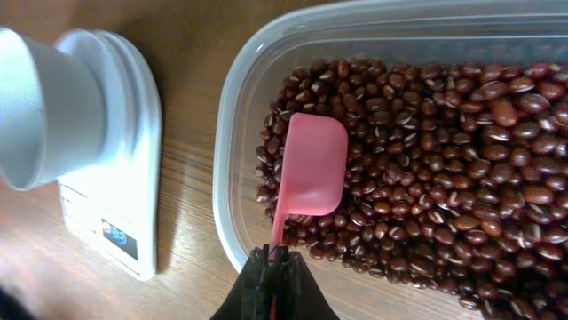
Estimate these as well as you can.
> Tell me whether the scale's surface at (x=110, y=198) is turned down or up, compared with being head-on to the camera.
down
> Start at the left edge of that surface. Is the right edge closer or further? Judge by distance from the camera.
closer
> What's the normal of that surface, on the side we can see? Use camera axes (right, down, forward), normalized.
x=-0.52, y=0.22, z=-0.83
